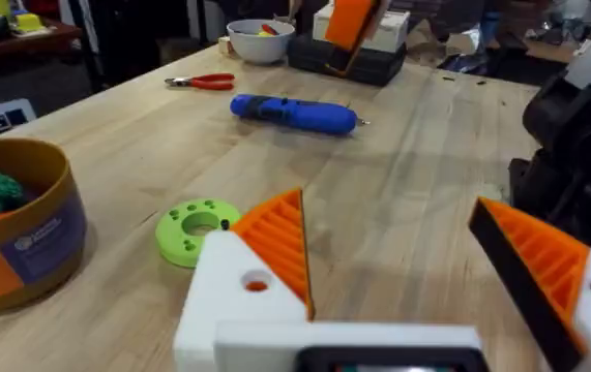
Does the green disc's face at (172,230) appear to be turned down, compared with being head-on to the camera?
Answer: no
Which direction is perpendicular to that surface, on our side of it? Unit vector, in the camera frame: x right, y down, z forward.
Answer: x=0.04, y=-0.80, z=-0.60
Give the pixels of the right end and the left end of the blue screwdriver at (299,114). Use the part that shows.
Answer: (367,125) and (231,102)
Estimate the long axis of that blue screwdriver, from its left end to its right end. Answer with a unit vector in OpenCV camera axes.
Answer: x=0.95, y=0.21, z=-0.25
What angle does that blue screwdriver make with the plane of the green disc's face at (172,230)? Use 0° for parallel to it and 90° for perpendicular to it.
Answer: 1 degree
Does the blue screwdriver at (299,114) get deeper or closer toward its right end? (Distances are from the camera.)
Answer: closer
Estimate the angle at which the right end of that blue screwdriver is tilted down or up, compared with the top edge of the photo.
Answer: 10 degrees down
